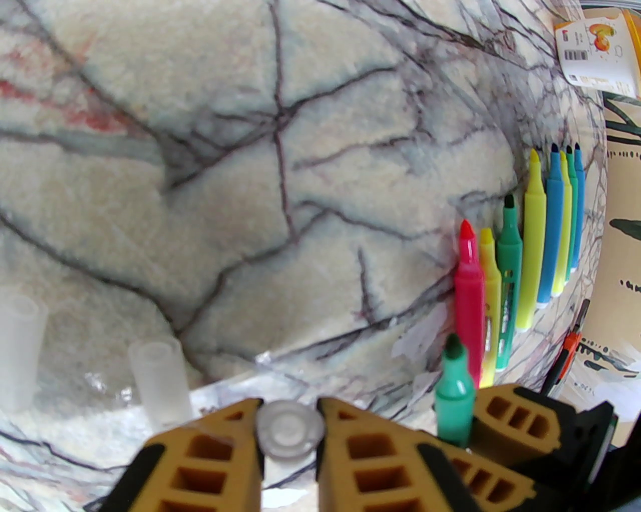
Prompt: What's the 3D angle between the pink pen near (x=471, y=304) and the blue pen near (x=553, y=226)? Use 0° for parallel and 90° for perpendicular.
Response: 11 degrees

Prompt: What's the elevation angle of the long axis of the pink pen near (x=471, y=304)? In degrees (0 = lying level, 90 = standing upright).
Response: 8 degrees

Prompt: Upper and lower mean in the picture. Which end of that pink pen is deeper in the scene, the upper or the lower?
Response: The lower end

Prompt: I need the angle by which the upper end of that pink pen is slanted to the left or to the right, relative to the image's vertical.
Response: 3 degrees to the left

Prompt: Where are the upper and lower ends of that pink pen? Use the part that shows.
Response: (x=462, y=220) and (x=471, y=388)

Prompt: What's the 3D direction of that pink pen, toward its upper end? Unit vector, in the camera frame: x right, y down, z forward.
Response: [-0.26, -0.92, -0.28]

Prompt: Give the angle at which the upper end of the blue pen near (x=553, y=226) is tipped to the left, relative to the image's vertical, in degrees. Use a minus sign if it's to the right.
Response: -5

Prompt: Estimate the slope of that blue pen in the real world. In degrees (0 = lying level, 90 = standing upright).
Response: 2 degrees

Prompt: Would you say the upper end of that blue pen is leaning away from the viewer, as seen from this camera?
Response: No

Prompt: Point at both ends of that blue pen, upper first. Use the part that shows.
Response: (x=554, y=143) and (x=541, y=308)

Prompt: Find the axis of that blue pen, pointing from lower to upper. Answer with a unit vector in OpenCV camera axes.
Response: [-0.06, -0.95, -0.30]

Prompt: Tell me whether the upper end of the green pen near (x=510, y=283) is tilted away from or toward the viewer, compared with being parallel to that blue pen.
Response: Toward the viewer

